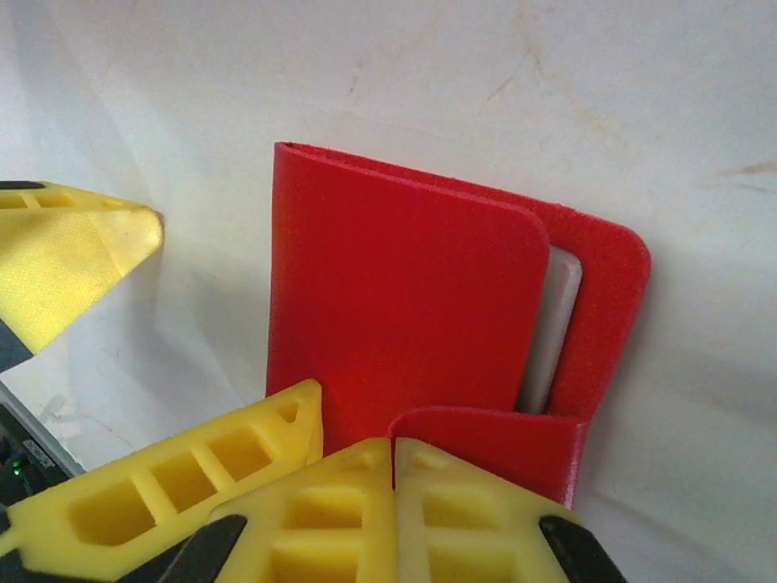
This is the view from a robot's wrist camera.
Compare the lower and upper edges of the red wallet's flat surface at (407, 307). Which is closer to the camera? upper
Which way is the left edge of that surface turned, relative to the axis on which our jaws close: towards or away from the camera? away
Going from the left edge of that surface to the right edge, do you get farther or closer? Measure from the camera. closer
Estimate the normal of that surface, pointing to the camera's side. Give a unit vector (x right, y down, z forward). (-0.60, 0.20, -0.77)
